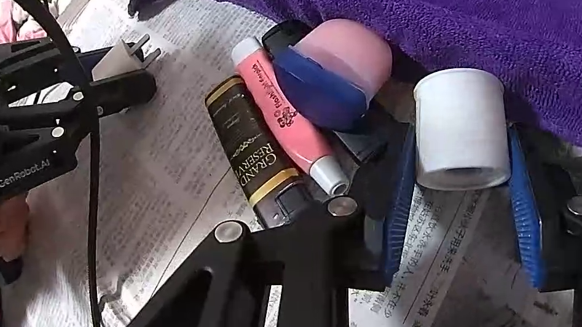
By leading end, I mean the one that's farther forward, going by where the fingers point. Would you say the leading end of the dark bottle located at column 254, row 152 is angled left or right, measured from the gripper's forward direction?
left
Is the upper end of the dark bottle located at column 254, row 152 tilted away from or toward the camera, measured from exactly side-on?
away from the camera
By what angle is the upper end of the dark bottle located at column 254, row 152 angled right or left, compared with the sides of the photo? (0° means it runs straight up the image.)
left by 28 degrees
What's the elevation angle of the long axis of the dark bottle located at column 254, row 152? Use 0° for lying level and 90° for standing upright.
1 degree
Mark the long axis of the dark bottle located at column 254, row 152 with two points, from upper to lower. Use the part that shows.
column 220, row 81 and column 293, row 220
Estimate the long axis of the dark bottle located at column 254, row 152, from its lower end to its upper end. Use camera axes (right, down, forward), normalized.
(-0.44, -0.71, 0.56)
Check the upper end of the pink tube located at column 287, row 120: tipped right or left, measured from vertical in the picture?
left
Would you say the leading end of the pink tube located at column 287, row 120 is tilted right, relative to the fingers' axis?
no
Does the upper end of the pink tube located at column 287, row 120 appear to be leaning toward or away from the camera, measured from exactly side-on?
away from the camera
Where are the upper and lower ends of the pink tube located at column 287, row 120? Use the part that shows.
column 238, row 43 and column 342, row 193
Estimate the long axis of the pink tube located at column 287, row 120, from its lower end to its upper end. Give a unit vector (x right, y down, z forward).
(-0.48, -0.70, 0.54)
